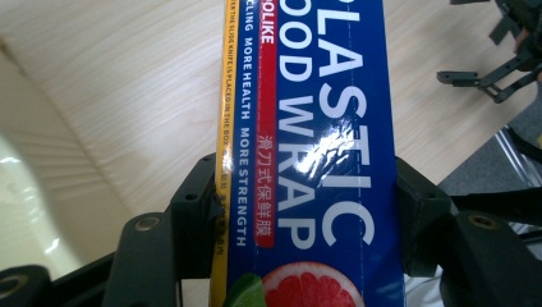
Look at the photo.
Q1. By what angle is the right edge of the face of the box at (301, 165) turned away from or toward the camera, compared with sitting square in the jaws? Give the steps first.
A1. Normal (right, down, forward): (0.05, -0.25, -0.97)
Line between the fingertips: (1.00, 0.00, 0.00)
Result: 3° away

